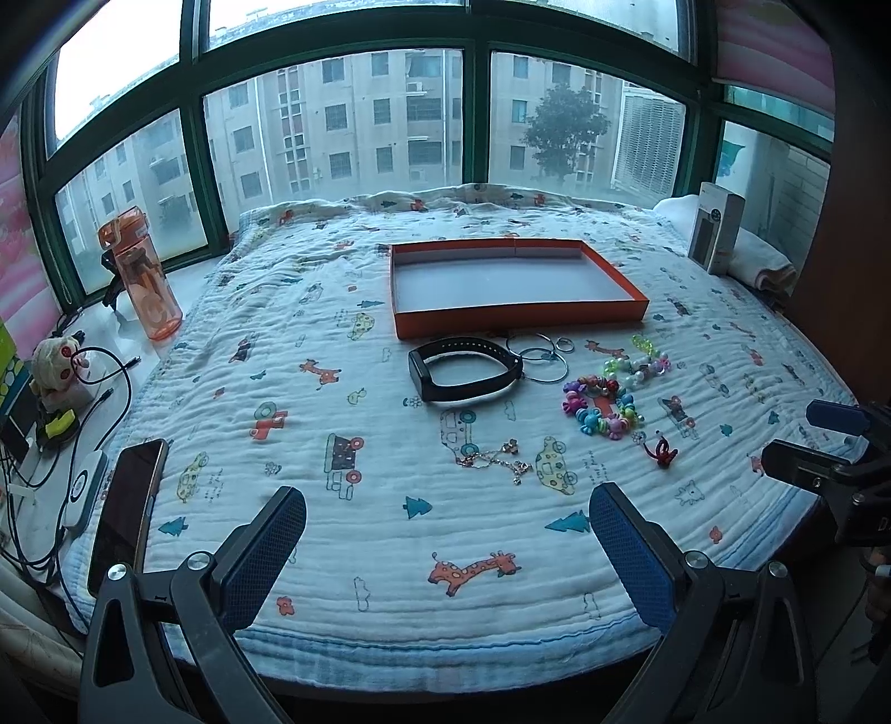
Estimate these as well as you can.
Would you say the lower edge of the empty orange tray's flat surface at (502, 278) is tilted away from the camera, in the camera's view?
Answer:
Nope.
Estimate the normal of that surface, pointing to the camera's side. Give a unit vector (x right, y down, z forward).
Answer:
(-0.02, -0.75, -0.67)
